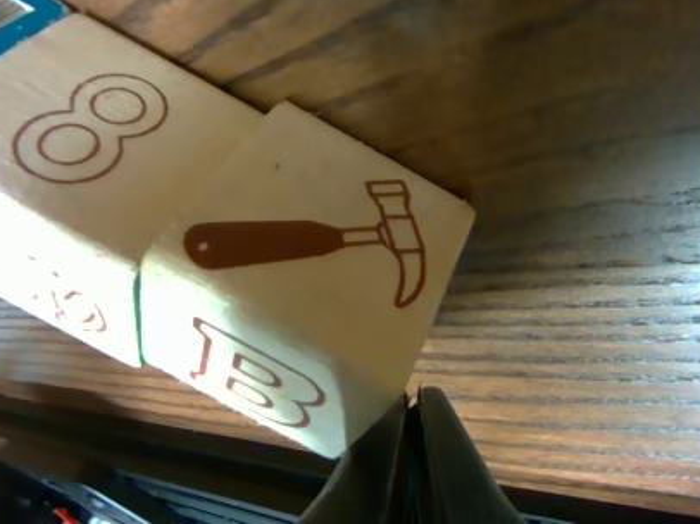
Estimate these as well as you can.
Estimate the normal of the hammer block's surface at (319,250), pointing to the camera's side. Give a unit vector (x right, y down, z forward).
(0.19, -0.38, -0.90)
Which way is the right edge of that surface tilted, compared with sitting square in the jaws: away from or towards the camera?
Away.
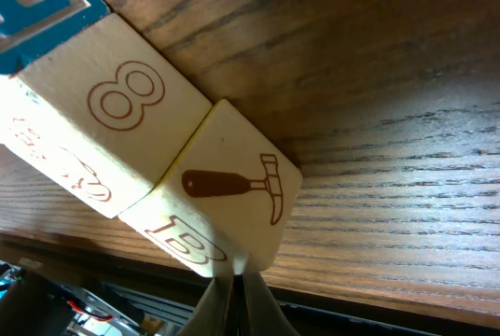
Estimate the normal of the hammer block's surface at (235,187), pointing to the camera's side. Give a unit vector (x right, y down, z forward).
(0.52, -0.16, -0.84)
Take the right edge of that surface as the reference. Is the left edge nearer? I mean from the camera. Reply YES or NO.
YES
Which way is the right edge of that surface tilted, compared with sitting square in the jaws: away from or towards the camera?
Away.
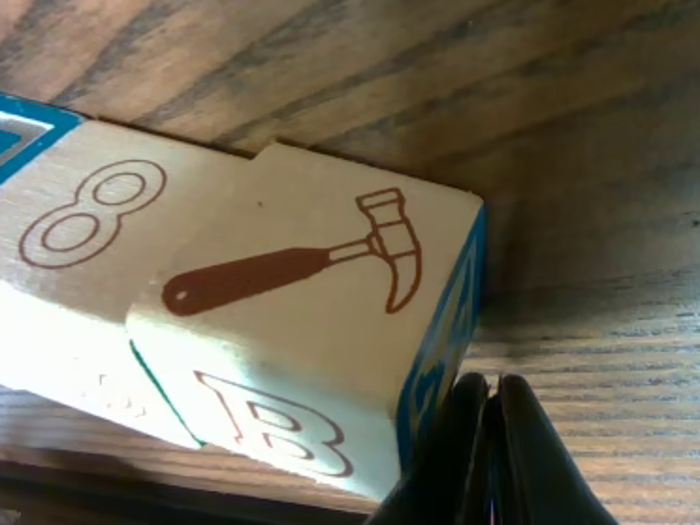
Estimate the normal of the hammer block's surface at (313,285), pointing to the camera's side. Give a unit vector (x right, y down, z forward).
(-0.14, -0.59, -0.79)
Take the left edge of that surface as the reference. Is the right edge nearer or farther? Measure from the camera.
Nearer.
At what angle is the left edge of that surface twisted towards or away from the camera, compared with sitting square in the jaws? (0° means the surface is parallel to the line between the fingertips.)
Towards by 2°.
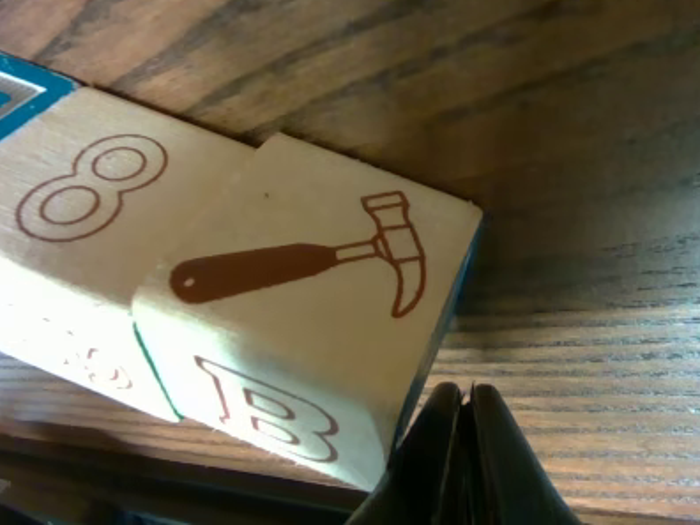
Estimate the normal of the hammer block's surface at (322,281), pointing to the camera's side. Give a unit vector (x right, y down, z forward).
(-0.05, -0.49, -0.87)
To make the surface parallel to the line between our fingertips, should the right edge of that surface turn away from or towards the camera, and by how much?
Turn it towards the camera by 6°.
